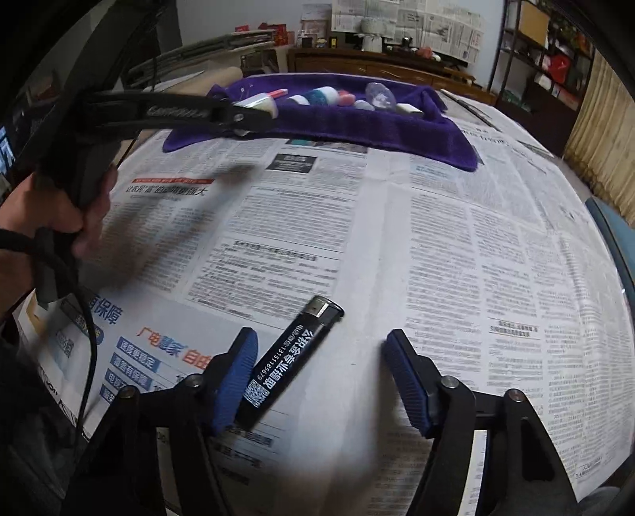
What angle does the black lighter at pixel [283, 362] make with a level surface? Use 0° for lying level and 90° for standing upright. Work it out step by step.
Ends: upper [328, 298]; lower [238, 424]
Axis, lower to upper (right, down, forward): (0.55, -0.71, 0.45)
Up: (-0.01, -0.59, -0.81)
Result: 3°
